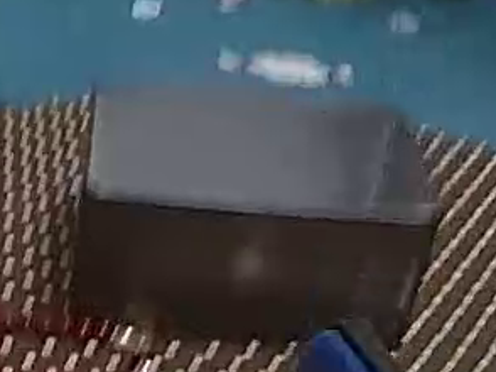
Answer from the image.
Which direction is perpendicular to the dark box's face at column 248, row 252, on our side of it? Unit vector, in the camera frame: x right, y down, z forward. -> (0.08, 0.52, -0.85)
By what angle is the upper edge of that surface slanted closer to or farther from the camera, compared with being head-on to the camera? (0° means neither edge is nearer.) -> 35 degrees closer
